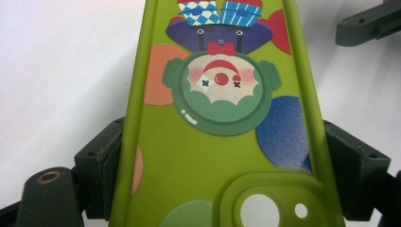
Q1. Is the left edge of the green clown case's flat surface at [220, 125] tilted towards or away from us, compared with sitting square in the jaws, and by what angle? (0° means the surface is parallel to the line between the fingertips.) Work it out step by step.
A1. Normal (right, down, forward): (0.01, -0.38, -0.93)
Line between the fingertips: (1.00, 0.00, 0.00)
Result: Towards by 1°.

